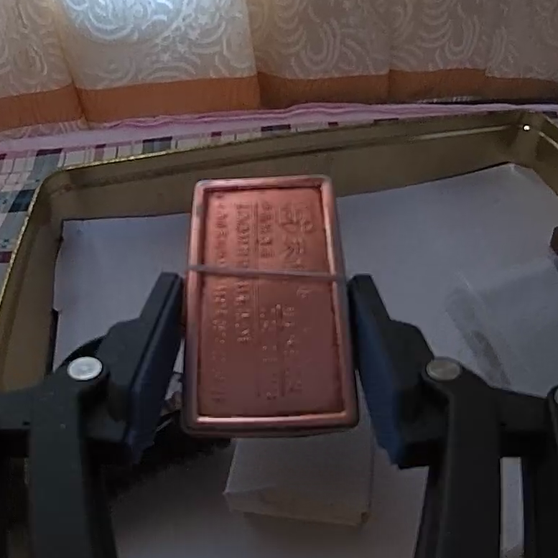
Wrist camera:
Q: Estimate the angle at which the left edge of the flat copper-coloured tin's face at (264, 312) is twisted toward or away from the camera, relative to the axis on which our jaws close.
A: Away from the camera by 1 degree
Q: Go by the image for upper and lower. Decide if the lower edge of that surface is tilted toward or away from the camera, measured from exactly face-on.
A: Toward the camera
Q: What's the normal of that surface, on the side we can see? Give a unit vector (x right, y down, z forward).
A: [0.02, -0.43, -0.90]
